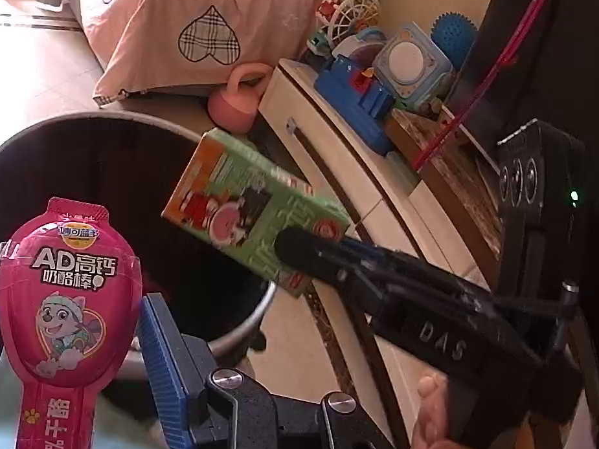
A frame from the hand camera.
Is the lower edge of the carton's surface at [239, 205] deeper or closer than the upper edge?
deeper
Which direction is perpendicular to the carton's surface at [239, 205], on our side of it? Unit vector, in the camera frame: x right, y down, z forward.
x=0.07, y=0.34, z=-0.94
